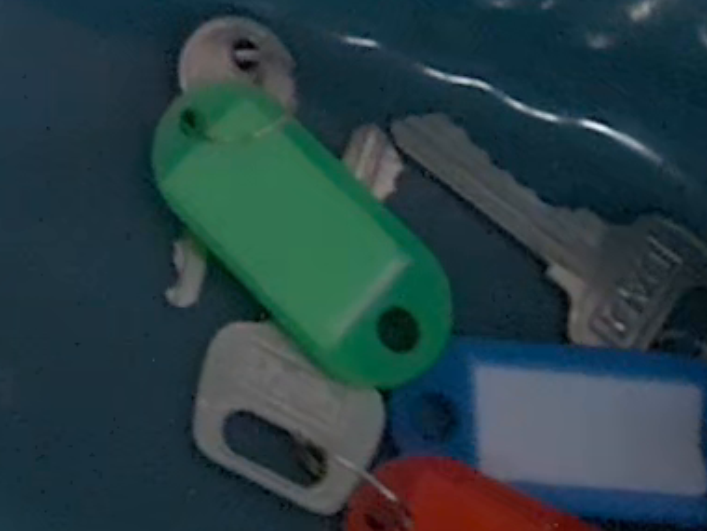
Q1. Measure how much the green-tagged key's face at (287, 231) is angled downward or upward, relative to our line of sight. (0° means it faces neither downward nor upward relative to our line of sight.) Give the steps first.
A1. Normal (right, down, forward): x=0.28, y=-0.08, z=-0.96
Result: up by 6°

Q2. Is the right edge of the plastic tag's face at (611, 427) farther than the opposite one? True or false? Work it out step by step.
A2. Normal (right, down, forward): x=0.30, y=-0.14, z=-0.94
Result: true

